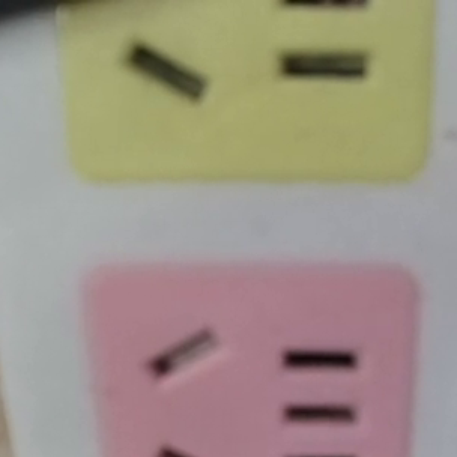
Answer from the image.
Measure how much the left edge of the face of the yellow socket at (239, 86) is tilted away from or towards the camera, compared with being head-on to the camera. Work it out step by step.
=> Normal (right, down, forward): [-0.10, 0.25, -0.96]
Result: 5° away
